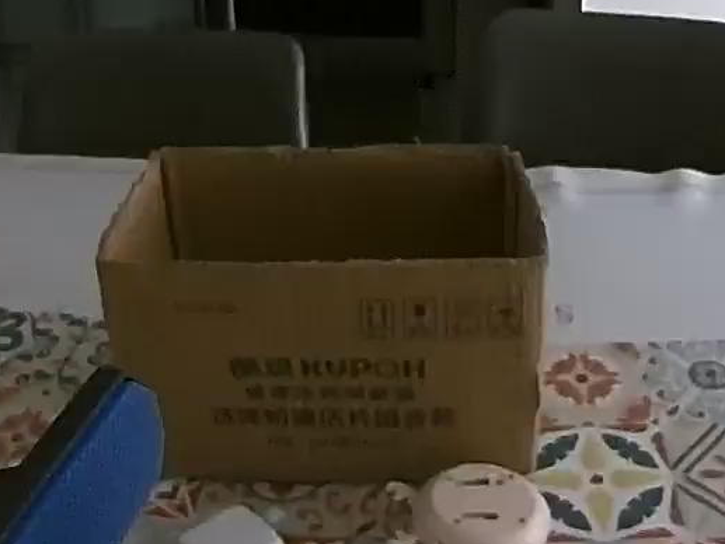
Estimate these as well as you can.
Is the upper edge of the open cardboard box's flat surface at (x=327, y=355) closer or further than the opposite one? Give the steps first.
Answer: Normal (right, down, forward): [-0.05, 0.52, -0.85]
Result: Closer.
